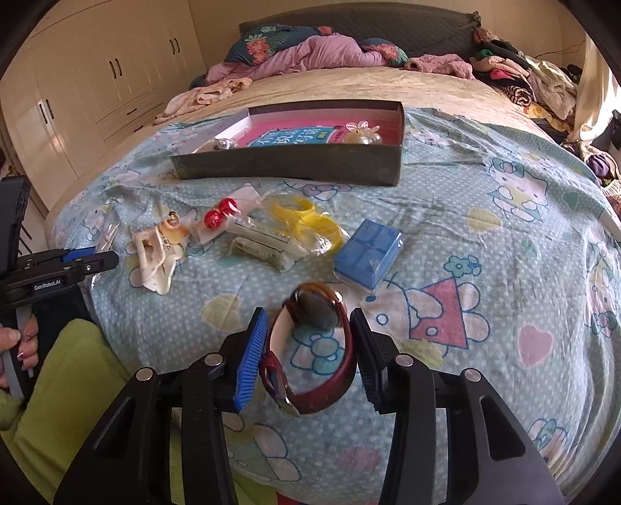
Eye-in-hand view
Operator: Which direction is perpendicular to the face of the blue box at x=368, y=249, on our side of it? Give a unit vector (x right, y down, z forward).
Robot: x=-0.21, y=-0.61, z=-0.77
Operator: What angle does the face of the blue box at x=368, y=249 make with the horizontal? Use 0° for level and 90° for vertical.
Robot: 5 degrees.
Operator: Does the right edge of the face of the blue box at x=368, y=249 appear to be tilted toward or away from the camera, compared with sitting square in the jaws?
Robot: Toward.
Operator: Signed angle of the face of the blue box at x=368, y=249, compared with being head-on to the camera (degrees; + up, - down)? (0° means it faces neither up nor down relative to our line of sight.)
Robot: 38
